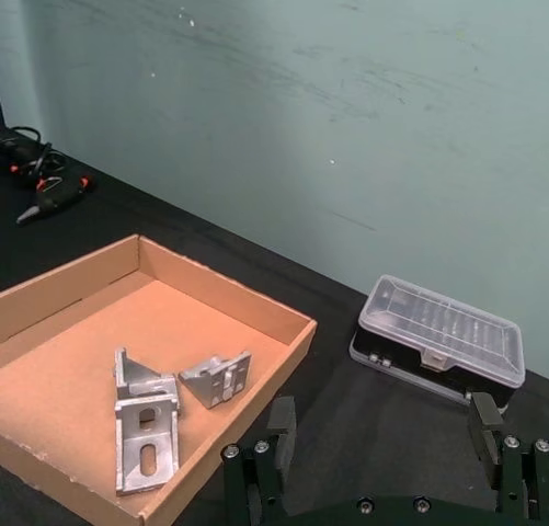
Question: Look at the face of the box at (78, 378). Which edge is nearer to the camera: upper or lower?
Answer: lower

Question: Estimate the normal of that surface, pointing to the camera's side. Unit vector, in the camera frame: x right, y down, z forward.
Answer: x=0.18, y=-0.83, z=-0.53

